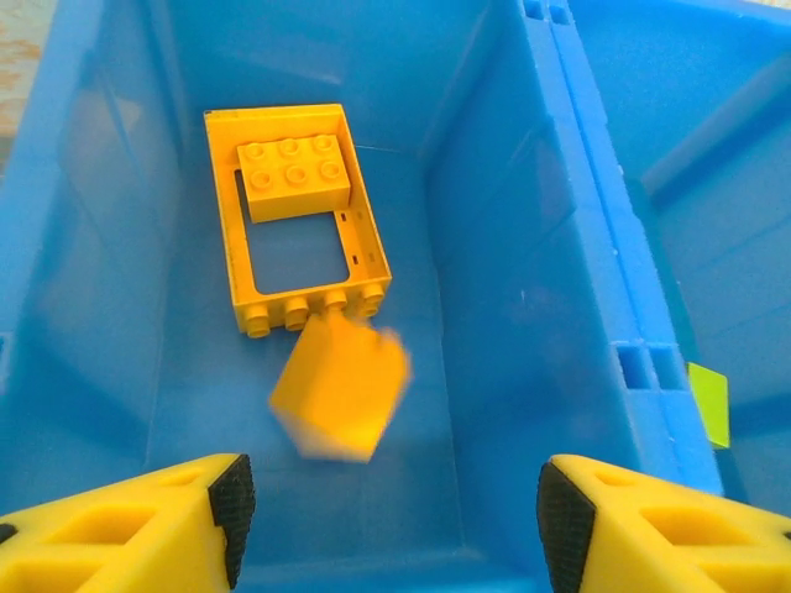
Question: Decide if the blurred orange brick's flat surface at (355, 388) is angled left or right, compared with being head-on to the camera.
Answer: right

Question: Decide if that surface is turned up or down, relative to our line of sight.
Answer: up

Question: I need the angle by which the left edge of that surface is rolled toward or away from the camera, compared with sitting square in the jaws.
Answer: toward the camera by 17°

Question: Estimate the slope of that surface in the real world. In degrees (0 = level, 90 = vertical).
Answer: 5°

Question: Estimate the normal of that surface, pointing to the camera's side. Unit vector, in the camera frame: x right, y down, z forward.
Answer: [0.27, -0.46, -0.84]

